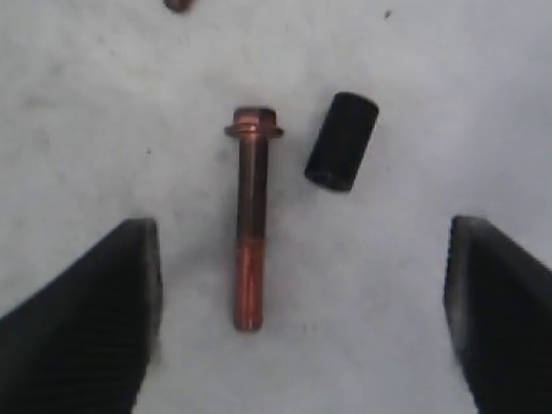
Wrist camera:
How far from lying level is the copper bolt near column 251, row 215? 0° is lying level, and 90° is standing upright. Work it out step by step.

Ends: upper column 255, row 107; lower column 246, row 331
Axis, lower to upper (right, down, forward): [0.03, -1.00, 0.00]
Up: [0.26, -0.10, -0.96]
Result: 7 deg

